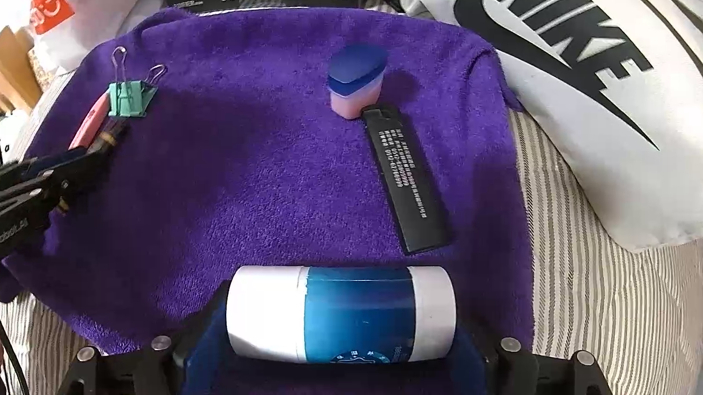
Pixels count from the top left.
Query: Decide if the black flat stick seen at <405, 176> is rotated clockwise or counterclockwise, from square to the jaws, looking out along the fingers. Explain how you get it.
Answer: Ends: upper <375, 103>; lower <430, 251>
Axis, lower to upper (right, down, forward): [-0.25, -0.89, 0.38]
Fingers: [-0.05, -0.21, 0.98]
Result: Counterclockwise.
